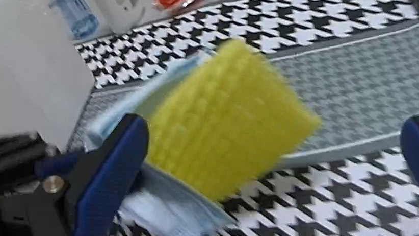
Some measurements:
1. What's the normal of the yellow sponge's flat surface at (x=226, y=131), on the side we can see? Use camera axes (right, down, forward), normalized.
x=0.07, y=0.45, z=-0.89
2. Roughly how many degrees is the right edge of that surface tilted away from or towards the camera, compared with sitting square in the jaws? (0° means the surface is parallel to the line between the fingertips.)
15 degrees away
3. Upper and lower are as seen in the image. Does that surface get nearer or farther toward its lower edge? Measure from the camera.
farther
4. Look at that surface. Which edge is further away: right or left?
right
